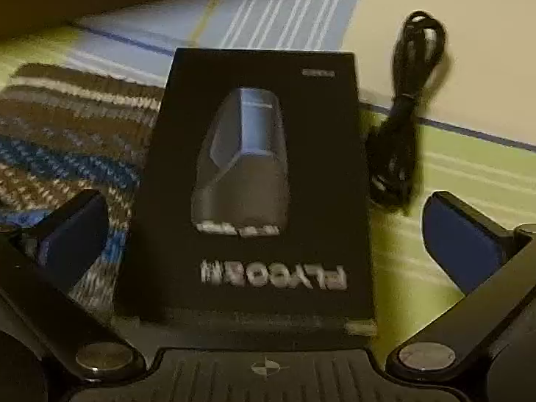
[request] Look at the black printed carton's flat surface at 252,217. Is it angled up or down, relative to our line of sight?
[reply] up
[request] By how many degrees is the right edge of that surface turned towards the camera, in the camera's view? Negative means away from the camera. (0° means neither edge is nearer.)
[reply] 1
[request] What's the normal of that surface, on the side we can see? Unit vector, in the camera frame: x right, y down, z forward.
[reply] [0.00, -0.55, -0.84]
